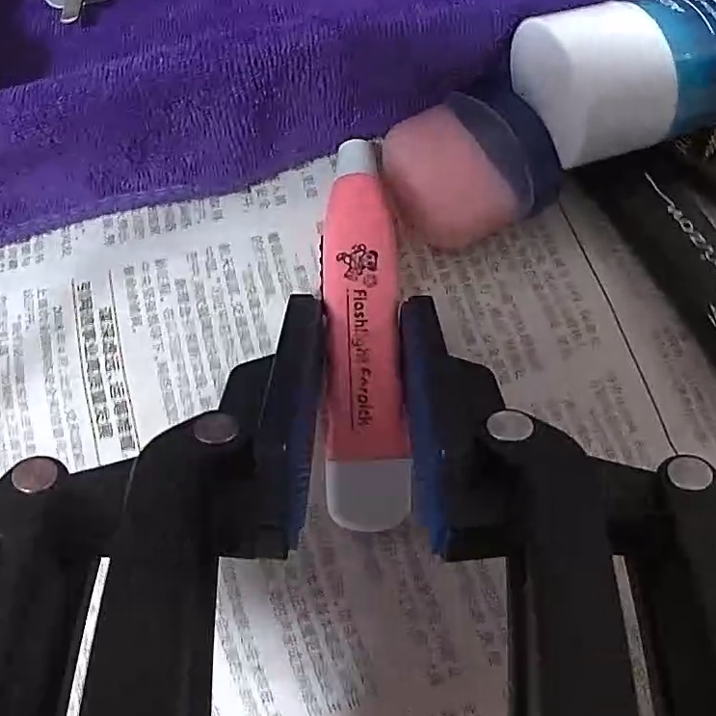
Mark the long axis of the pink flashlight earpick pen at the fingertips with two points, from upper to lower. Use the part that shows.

(356, 140) and (371, 532)

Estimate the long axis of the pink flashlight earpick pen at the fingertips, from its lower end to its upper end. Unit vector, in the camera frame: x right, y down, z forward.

(-0.03, -0.99, 0.16)

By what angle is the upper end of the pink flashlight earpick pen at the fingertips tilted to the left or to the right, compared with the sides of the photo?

Left by 2°

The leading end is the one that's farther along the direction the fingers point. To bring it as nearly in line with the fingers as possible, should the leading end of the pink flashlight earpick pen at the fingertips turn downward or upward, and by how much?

Turn it down by 47°

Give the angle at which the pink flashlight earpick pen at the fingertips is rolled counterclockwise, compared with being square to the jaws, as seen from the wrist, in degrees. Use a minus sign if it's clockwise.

3

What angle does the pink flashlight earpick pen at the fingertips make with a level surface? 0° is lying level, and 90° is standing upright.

3°

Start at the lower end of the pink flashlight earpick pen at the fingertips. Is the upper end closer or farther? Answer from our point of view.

Farther

